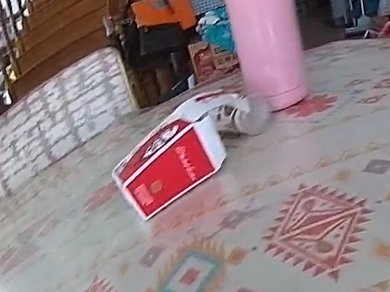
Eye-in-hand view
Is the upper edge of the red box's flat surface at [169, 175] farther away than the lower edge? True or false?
False
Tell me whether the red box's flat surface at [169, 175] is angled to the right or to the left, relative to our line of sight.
To the right
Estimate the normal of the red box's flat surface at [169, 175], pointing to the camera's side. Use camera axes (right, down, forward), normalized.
[0.32, 0.28, -0.91]
